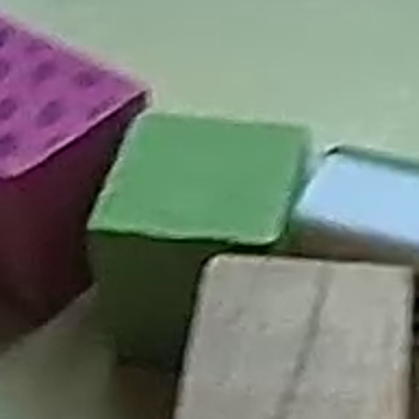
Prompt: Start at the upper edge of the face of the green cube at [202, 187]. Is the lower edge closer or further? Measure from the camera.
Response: closer

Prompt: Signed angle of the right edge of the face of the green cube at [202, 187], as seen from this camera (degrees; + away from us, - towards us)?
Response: -8

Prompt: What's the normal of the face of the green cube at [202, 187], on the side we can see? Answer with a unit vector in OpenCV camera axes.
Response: (-0.09, -0.73, -0.68)

